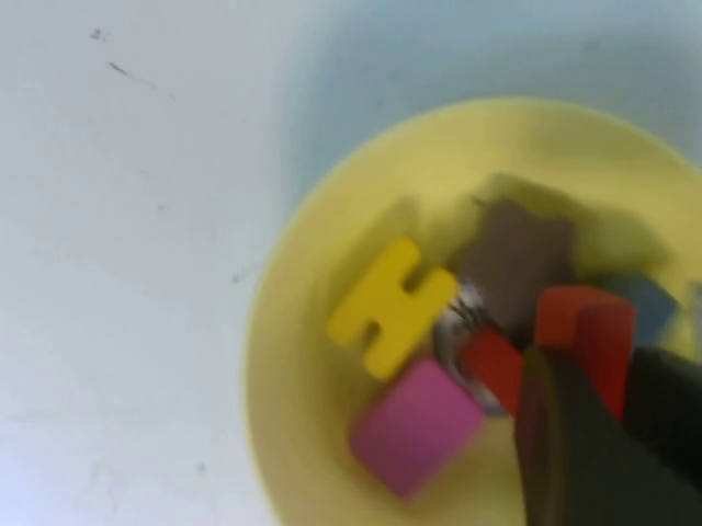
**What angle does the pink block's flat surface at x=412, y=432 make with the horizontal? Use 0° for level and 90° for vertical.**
3 degrees.

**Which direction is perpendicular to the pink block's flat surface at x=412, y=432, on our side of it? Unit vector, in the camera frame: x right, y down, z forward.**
[-0.03, -0.05, -1.00]

